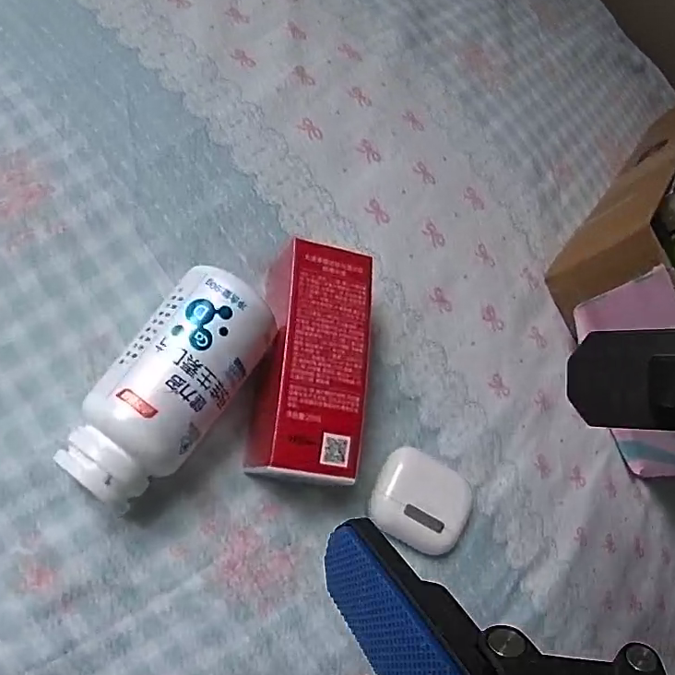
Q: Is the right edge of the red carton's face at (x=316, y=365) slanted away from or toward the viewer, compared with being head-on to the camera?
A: Away from the viewer
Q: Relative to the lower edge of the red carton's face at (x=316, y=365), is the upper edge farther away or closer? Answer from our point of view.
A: Farther away
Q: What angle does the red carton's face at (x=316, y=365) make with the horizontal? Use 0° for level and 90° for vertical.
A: 0°
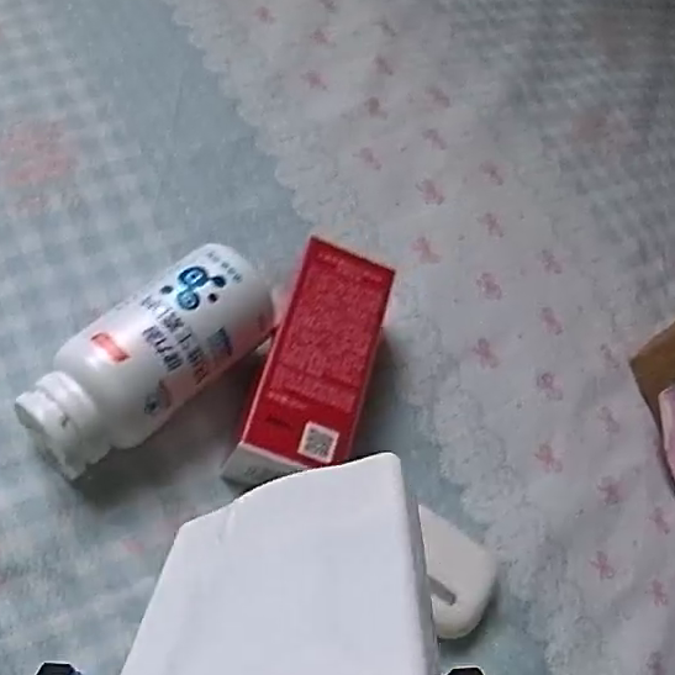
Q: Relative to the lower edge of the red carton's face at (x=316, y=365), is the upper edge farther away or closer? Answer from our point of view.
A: Farther away
